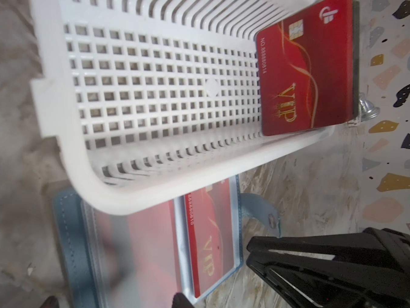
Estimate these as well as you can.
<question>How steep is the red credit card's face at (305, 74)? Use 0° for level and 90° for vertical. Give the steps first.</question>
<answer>Normal (right, down, forward): (-0.41, 0.10, -0.91)
Up: (0.82, -0.05, -0.57)
Result: 80°</answer>
